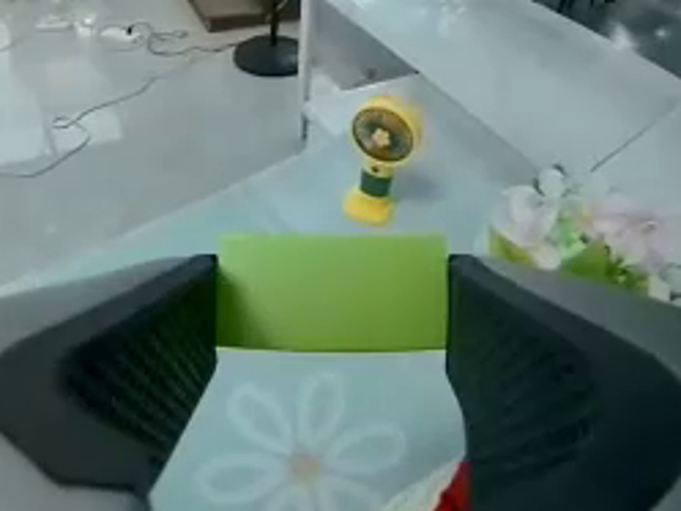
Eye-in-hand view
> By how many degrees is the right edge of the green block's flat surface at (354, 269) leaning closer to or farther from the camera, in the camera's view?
6 degrees farther from the camera.
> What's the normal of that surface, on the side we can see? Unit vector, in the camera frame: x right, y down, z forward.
(0.06, 0.05, -1.00)
